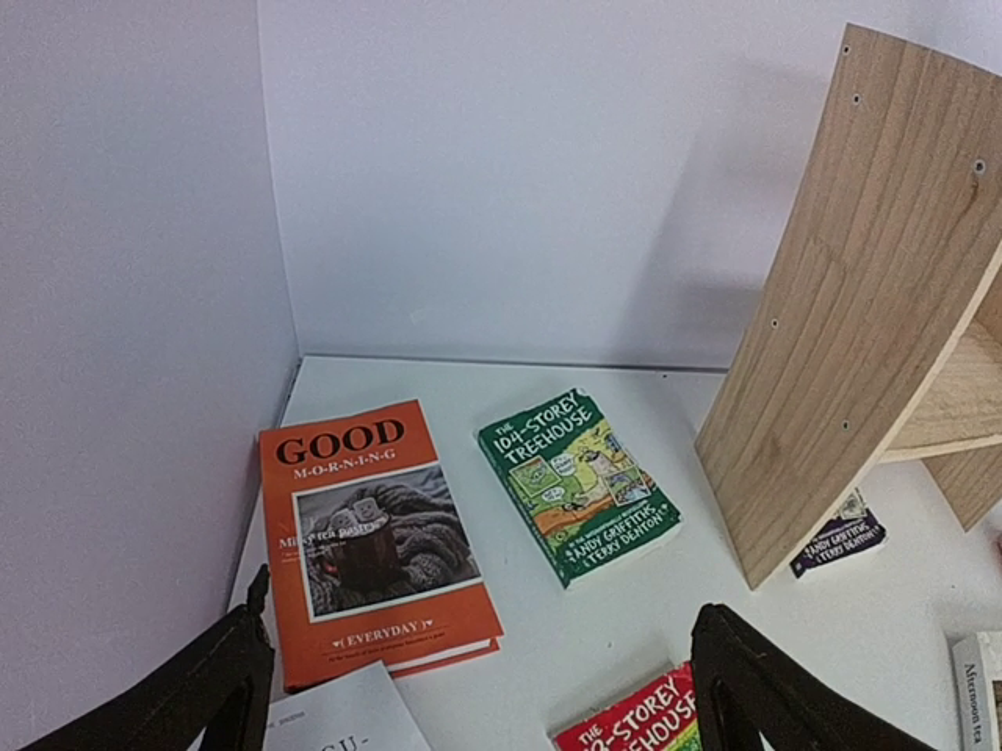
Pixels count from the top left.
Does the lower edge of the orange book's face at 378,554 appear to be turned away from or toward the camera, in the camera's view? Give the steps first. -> Normal (right, down, forward): x=0.04, y=-0.74, z=-0.67
Result: toward the camera
